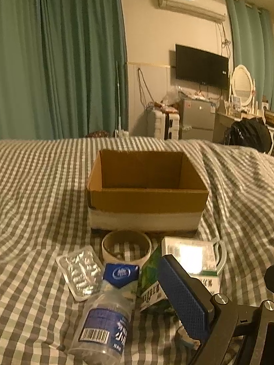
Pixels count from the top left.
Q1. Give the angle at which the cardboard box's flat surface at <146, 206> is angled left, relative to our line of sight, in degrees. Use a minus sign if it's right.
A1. -8

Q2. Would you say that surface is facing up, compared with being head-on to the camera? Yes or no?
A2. No.

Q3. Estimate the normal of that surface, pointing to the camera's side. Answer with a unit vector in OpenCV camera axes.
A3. x=0.08, y=0.47, z=-0.88

